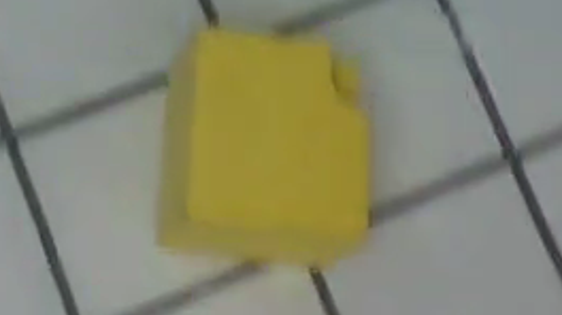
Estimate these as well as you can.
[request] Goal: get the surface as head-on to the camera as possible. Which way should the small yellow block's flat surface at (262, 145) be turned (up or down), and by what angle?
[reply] turn it down by 14°
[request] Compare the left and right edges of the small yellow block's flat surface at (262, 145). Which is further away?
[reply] the right edge
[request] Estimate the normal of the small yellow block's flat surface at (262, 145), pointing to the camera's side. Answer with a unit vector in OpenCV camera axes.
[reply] [0.21, -0.22, -0.95]
